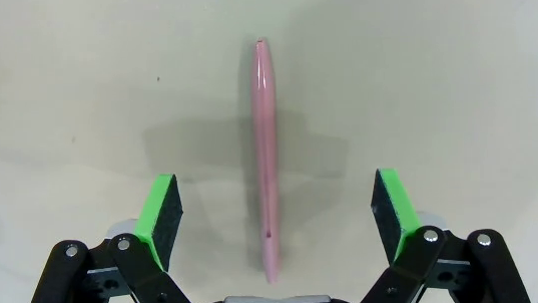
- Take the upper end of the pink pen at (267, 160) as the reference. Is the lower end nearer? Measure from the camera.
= no
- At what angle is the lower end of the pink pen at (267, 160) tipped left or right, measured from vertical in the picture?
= right by 3 deg
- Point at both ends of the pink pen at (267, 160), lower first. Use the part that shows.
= (273, 281) and (261, 39)
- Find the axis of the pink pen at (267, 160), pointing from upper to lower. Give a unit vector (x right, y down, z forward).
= (0.04, 0.83, 0.55)
